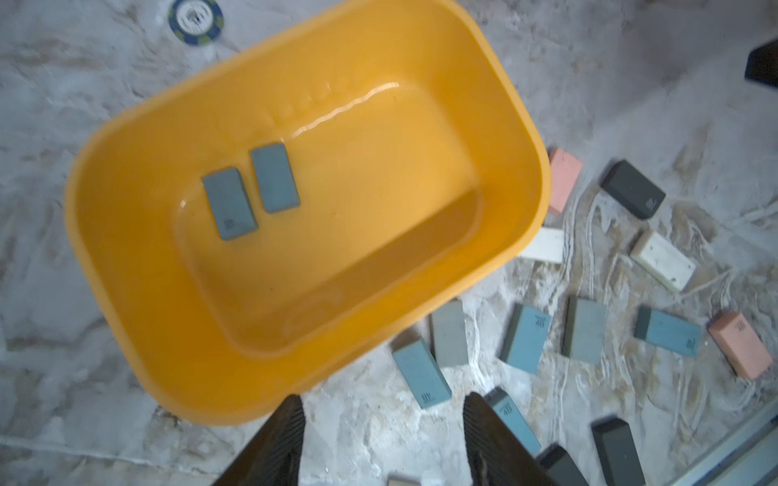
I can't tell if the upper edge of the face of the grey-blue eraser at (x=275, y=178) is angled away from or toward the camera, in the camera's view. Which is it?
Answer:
Away
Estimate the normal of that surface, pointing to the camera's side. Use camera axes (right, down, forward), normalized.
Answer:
x=0.11, y=-0.11, z=-0.99
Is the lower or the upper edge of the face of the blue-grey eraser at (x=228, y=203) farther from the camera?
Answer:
Upper
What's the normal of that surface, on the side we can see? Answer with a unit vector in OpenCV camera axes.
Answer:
x=0.12, y=-0.14, z=-0.98
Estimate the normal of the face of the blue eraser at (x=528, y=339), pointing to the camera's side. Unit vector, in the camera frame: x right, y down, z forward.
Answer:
x=0.05, y=-0.11, z=-0.99
